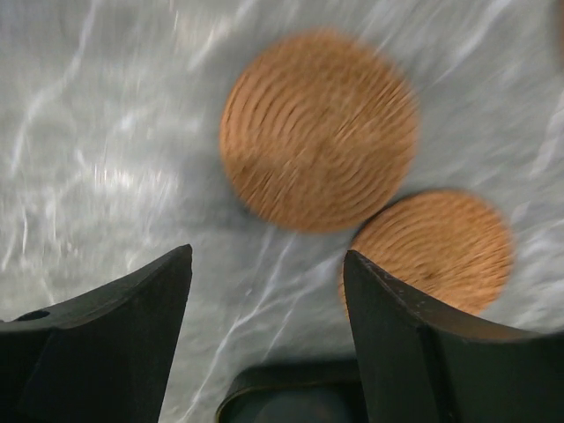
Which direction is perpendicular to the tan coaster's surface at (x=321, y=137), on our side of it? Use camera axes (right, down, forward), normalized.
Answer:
x=0.10, y=0.38, z=-0.92
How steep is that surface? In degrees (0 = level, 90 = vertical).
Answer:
1°
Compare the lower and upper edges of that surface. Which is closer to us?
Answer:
upper
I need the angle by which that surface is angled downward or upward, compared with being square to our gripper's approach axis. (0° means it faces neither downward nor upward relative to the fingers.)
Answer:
28° up
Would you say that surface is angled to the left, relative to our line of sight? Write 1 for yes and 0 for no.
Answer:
0
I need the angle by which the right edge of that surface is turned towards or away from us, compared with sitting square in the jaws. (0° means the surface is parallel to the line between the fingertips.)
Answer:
6° away
